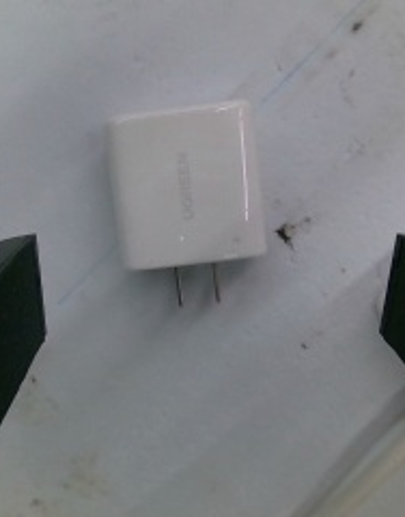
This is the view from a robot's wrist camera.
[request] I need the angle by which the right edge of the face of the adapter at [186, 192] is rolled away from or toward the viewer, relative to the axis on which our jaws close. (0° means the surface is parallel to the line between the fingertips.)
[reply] 2 degrees toward
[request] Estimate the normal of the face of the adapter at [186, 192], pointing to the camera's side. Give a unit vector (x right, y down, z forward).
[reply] [0.02, 0.10, -0.99]
